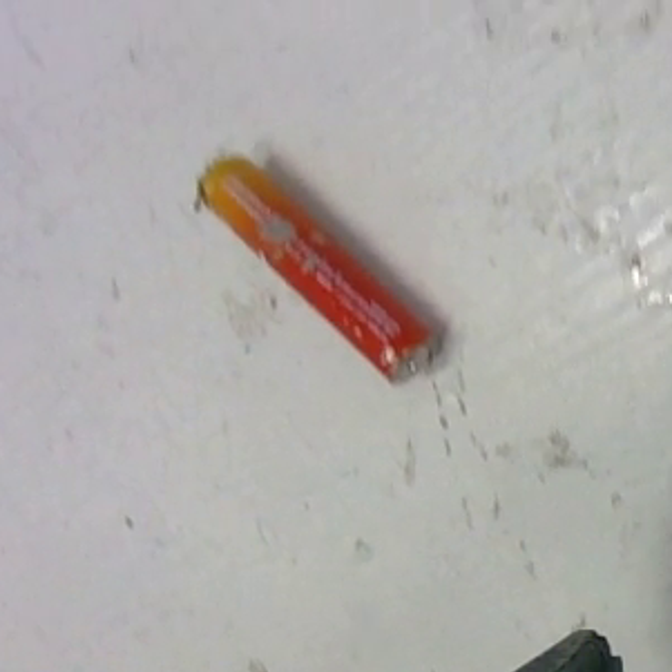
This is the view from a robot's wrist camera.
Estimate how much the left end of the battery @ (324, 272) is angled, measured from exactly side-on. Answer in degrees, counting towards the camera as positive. -25
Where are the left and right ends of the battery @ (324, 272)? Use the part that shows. (212, 164) and (424, 368)
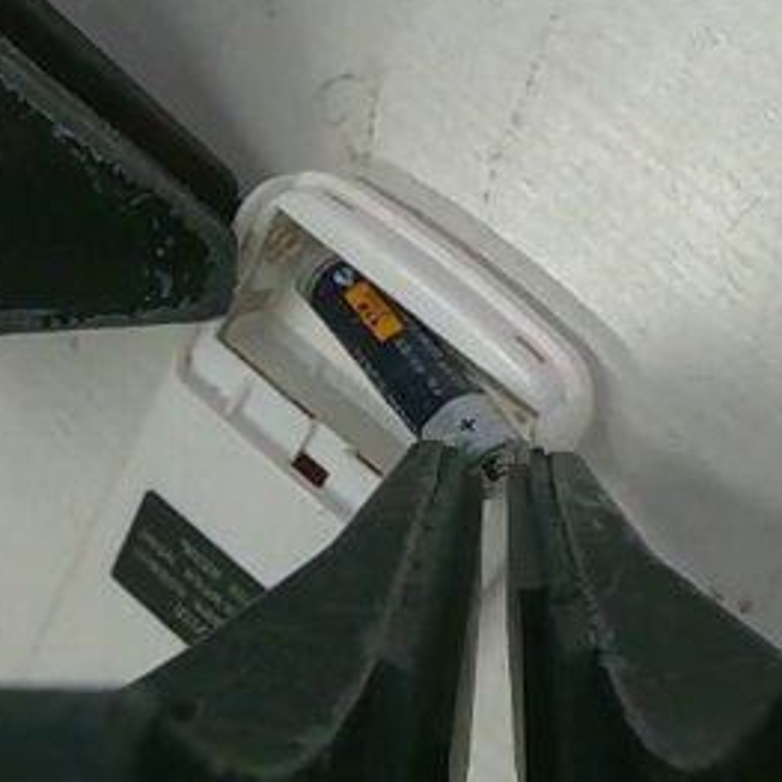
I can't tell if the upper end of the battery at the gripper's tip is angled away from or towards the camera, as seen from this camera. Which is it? Away from the camera
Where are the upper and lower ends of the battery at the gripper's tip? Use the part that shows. (311, 267) and (500, 457)
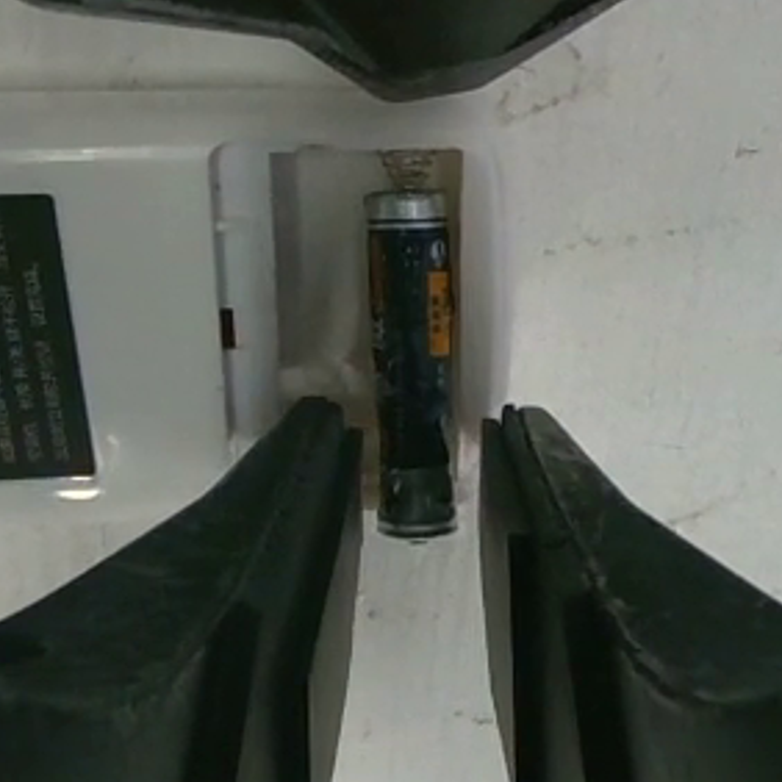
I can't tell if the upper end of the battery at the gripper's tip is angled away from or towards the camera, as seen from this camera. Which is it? Towards the camera
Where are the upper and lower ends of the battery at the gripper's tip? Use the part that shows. (406, 190) and (418, 537)
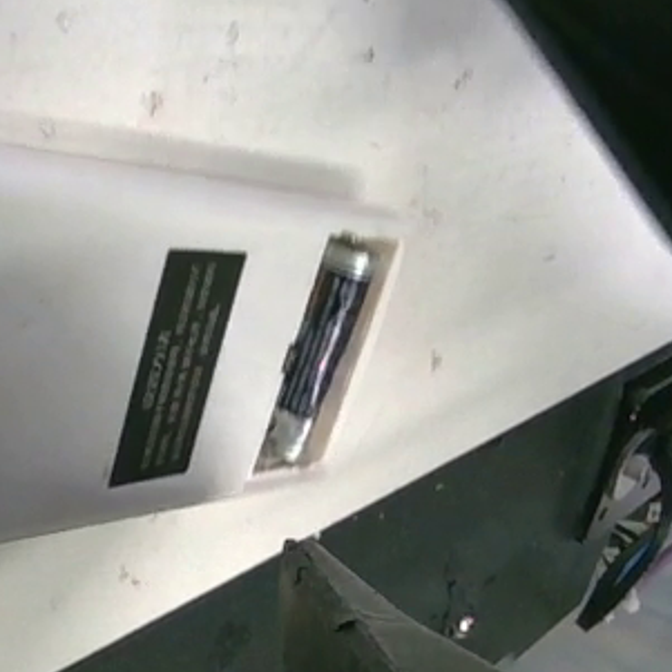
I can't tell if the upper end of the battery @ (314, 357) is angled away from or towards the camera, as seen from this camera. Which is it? Towards the camera
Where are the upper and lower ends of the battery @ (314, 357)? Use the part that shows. (356, 240) and (273, 469)
